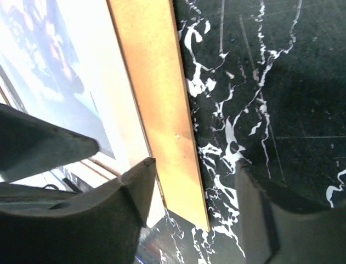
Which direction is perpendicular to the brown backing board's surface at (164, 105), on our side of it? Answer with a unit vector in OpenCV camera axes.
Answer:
[-0.69, 0.44, -0.58]
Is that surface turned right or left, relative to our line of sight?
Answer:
left
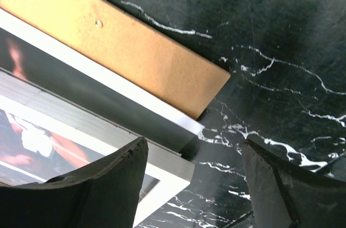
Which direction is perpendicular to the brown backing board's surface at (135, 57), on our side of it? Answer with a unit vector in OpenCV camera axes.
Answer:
[-0.28, 0.67, -0.69]
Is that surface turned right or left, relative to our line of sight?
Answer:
left
